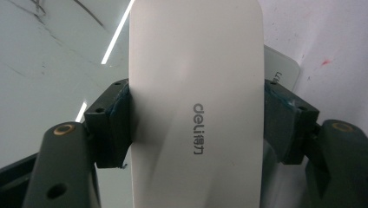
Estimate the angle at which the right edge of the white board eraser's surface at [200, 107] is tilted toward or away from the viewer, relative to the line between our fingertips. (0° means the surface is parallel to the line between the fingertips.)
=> Toward by 1°
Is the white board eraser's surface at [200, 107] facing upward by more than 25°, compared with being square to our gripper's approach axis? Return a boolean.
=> False
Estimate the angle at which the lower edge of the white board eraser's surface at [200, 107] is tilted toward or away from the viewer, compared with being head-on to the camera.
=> Away by 3°
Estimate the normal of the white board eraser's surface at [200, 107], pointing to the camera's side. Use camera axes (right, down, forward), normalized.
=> [-0.02, 0.03, -1.00]
